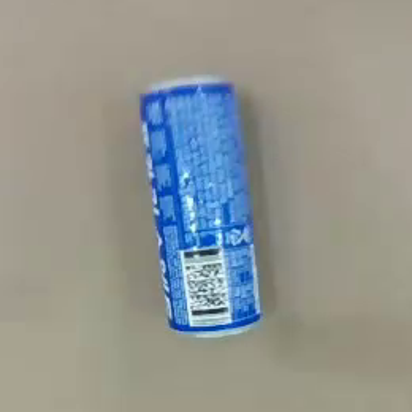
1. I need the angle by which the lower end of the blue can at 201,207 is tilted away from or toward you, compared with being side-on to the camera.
0 degrees.
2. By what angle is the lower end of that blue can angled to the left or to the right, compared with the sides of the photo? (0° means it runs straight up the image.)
5 degrees to the right.
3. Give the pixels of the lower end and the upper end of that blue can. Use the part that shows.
211,336 and 188,78
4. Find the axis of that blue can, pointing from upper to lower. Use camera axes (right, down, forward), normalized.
[0.08, 1.00, 0.00]
